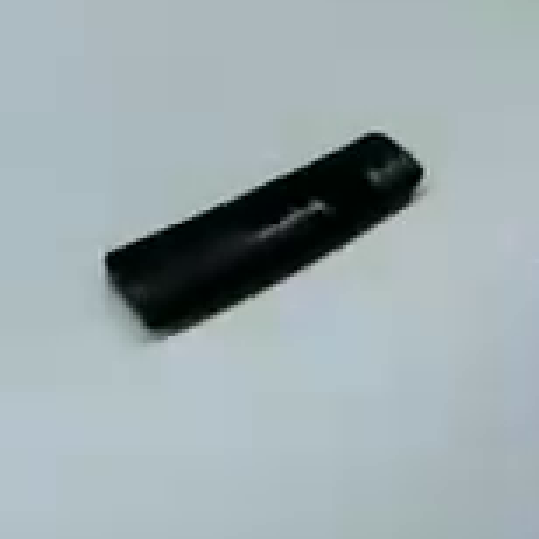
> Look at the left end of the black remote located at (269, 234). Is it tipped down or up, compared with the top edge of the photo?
Down.
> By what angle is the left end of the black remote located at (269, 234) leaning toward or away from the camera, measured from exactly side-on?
31 degrees toward the camera.
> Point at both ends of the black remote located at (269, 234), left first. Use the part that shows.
(120, 302) and (413, 155)
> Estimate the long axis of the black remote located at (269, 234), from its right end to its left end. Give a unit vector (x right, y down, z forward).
(-0.78, 0.42, -0.47)
